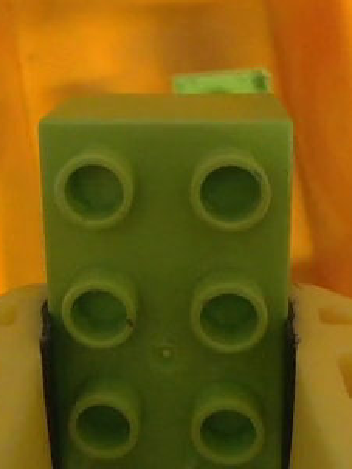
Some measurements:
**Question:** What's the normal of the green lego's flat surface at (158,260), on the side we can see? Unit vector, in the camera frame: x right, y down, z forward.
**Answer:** x=-0.01, y=0.35, z=-0.94

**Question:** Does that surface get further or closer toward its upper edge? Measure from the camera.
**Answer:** closer

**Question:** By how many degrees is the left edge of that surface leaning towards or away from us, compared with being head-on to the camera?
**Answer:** away by 2°

